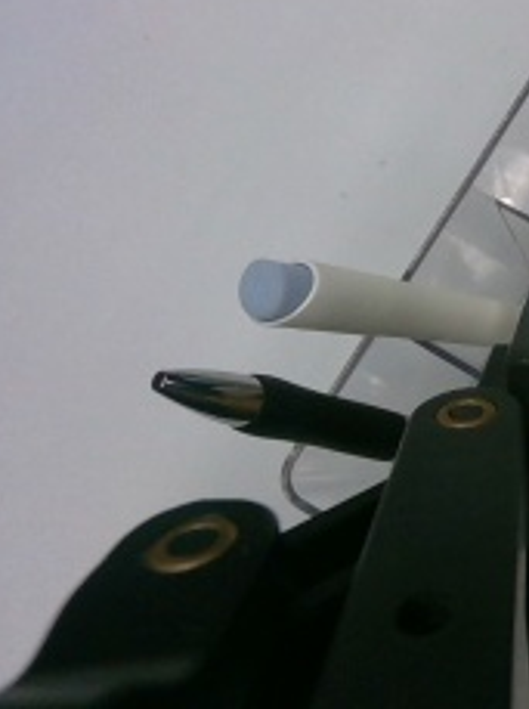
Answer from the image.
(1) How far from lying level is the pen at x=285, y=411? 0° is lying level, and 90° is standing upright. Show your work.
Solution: Ends: left x=152, y=380; right x=400, y=439
Axis, right to left (right, down, forward): (-0.82, -0.29, -0.50)
Up: (-0.46, -0.12, -0.88)
Result: 58°
